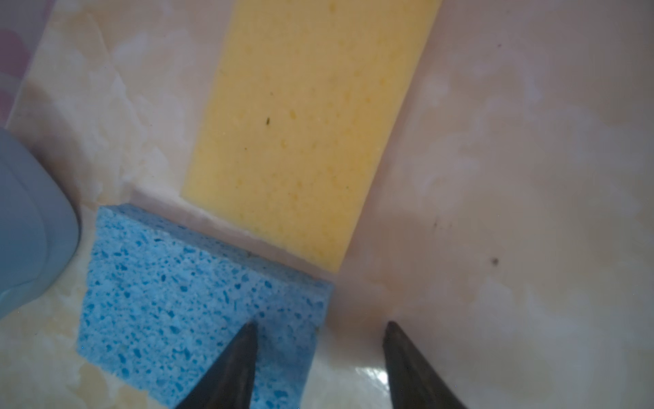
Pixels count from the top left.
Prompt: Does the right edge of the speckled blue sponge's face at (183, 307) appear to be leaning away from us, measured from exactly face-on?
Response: No

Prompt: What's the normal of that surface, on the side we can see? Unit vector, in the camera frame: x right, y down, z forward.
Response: (-0.18, 0.05, -0.98)

